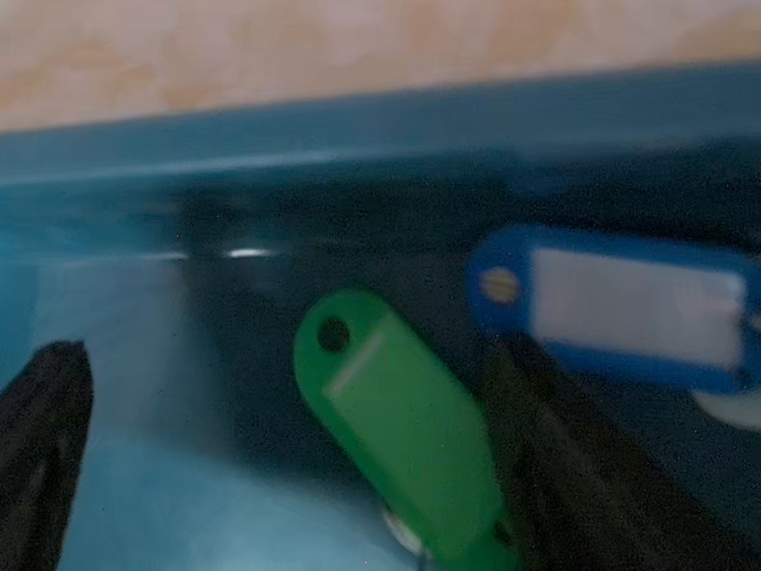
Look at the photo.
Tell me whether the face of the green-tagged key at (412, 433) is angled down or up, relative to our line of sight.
Down.
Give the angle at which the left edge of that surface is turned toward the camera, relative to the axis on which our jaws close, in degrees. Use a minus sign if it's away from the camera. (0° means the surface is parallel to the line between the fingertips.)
-10
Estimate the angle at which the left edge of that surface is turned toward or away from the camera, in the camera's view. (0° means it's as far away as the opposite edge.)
Toward by 2°.
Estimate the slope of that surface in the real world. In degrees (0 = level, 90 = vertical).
7°.
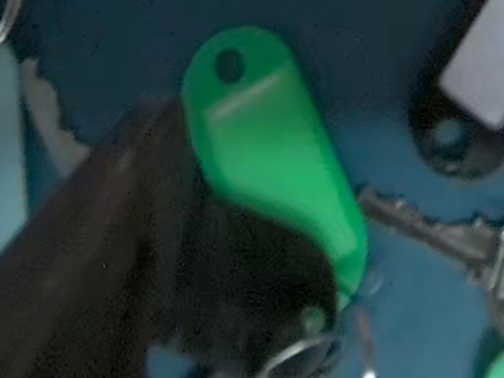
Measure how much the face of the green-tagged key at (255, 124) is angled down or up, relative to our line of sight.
Down by 8°.
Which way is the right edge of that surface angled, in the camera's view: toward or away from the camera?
Toward.
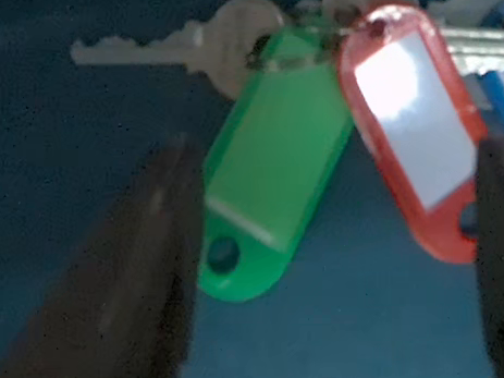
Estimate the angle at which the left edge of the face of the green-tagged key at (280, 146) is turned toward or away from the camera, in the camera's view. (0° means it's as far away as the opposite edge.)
Toward by 5°.
